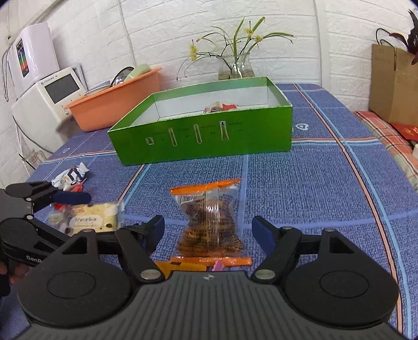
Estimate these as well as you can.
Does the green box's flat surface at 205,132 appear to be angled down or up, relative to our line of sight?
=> down
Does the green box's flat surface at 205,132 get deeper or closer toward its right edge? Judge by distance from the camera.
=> closer
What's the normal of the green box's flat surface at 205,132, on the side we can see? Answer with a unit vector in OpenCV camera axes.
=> [-0.11, 0.63, -0.77]
